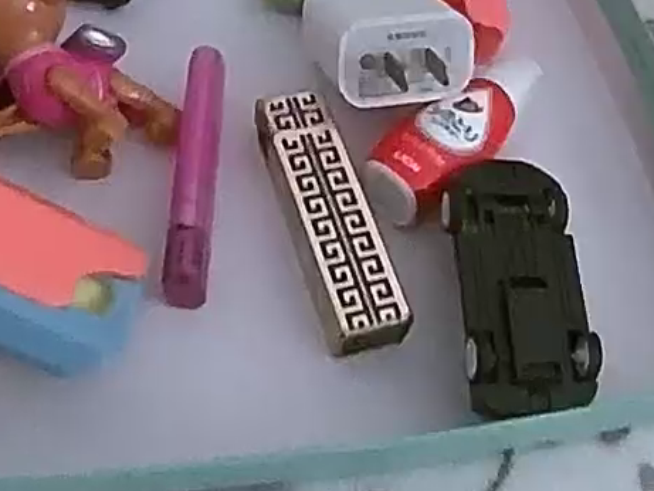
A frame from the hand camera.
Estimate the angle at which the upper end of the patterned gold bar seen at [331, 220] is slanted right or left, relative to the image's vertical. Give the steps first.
Ends: upper [280, 90]; lower [380, 351]
Result: 21 degrees left
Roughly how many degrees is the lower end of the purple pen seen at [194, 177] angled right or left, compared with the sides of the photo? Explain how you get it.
Ends: lower [181, 308]; upper [207, 45]
Result: 6 degrees left
